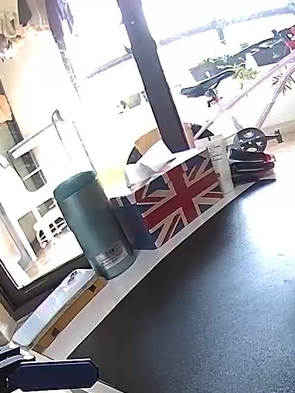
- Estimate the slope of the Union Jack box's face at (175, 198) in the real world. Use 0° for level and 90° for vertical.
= 90 deg.
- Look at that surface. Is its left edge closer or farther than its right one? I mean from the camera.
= Closer.
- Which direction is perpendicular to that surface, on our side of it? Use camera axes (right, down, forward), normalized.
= [0.57, -0.05, -0.82]
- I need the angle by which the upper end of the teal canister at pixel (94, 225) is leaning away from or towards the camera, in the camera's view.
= 11 deg towards.
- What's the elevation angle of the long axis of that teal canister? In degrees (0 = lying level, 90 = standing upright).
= 87 deg.
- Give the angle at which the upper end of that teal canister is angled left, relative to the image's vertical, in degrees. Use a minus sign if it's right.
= 27
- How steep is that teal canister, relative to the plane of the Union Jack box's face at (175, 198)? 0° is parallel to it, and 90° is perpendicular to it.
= 3 deg.
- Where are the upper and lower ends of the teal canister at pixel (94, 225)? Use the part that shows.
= (70, 177) and (120, 273)
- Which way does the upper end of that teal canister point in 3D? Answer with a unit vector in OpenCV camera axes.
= [-0.42, -0.89, -0.18]
